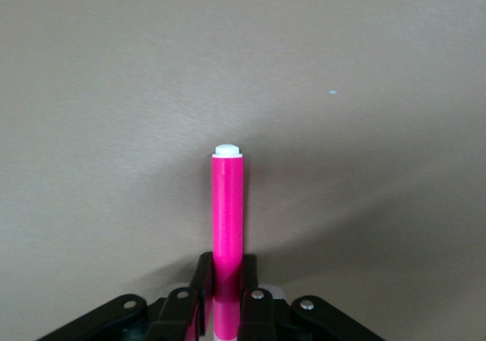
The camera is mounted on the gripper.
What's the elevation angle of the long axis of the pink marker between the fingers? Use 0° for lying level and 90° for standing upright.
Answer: 3 degrees
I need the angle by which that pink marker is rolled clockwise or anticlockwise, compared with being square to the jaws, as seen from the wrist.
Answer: 2 degrees clockwise
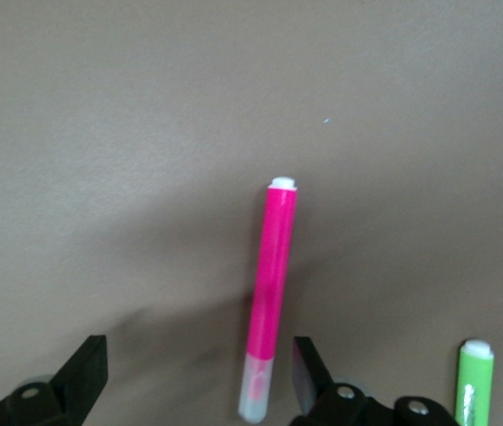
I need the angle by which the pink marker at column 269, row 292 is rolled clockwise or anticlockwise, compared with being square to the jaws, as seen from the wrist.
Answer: 8 degrees clockwise
